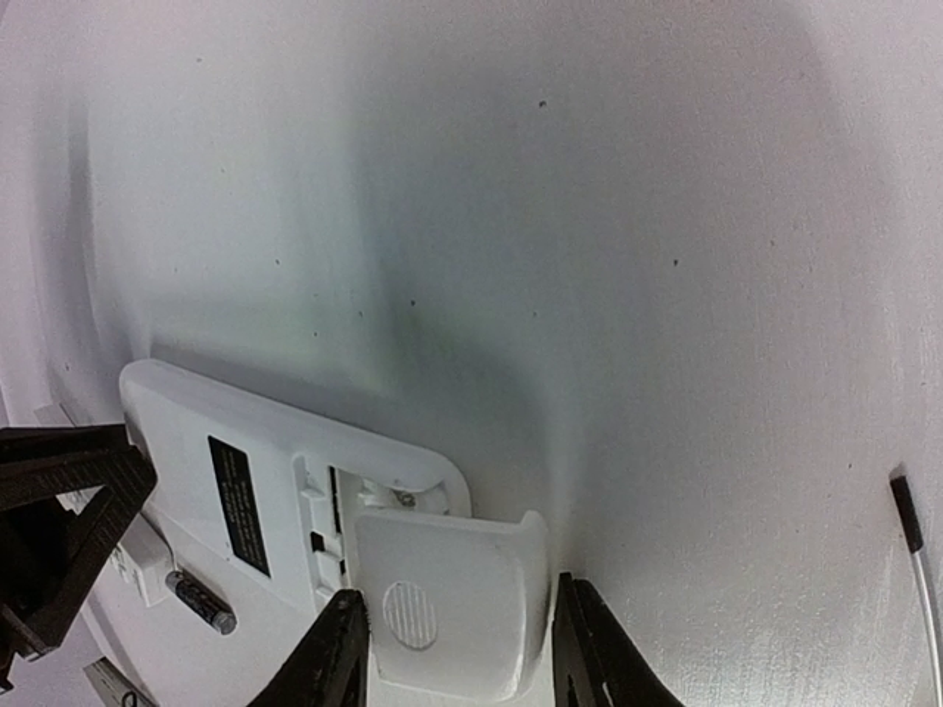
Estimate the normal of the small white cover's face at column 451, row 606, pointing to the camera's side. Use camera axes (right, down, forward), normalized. (-0.23, 0.11, -0.97)
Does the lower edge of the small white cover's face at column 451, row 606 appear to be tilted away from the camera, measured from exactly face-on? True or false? true
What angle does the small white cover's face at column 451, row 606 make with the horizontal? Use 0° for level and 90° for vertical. 16 degrees
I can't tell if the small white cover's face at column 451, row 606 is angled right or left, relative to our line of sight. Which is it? left
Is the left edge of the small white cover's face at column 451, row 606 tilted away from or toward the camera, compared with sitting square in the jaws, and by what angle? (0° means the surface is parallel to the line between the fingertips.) away by 15 degrees
